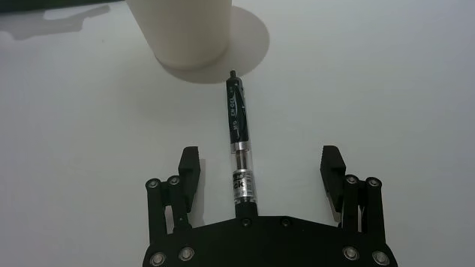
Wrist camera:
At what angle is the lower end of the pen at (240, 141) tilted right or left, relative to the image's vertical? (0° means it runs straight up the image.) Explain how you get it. Ends: lower (247, 217); upper (233, 70)
Result: right by 6°
